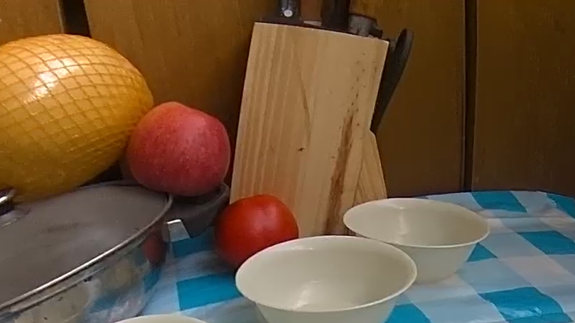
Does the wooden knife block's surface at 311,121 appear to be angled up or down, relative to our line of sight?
down

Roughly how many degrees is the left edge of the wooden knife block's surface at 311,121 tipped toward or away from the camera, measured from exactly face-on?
3 degrees toward

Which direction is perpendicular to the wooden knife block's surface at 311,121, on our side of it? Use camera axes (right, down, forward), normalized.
x=0.01, y=0.22, z=-0.97

